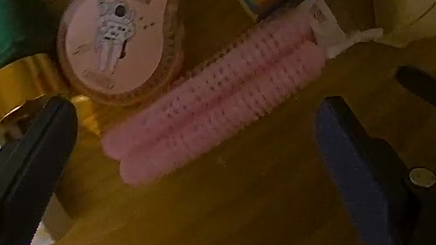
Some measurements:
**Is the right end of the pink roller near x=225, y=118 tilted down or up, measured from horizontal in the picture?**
Up.

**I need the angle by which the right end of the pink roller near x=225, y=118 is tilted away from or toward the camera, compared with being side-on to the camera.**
Toward by 7 deg.

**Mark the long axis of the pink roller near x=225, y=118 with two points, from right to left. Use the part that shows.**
x=323, y=50 and x=123, y=180

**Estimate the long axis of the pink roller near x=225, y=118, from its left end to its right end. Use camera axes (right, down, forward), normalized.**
[0.83, -0.55, -0.13]

